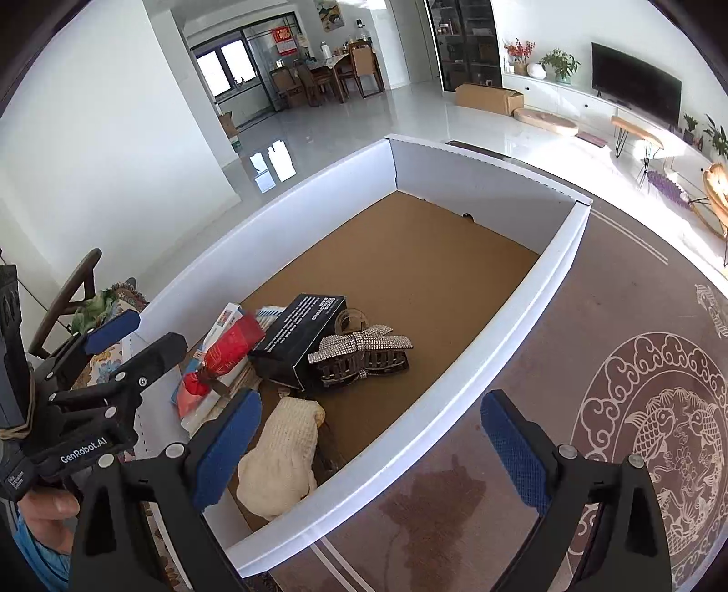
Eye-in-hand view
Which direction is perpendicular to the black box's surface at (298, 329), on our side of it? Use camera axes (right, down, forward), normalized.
(-0.16, -0.79, -0.60)
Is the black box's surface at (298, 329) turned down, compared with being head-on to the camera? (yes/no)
no
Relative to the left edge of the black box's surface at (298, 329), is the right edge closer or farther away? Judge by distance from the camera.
closer
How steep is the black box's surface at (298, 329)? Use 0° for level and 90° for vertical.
16 degrees
